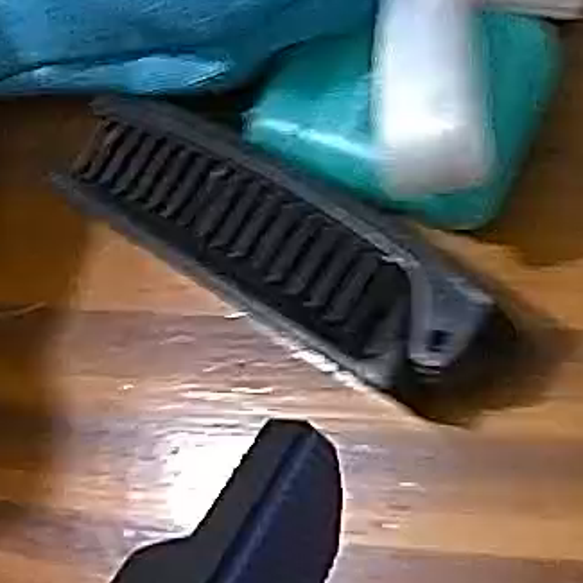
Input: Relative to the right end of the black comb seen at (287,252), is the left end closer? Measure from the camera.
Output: no
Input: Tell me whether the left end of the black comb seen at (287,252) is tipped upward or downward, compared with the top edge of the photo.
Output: upward
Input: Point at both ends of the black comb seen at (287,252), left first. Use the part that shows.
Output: (86,121) and (494,377)
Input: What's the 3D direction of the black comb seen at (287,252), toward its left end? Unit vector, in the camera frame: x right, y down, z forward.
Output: [-0.70, -0.44, 0.56]
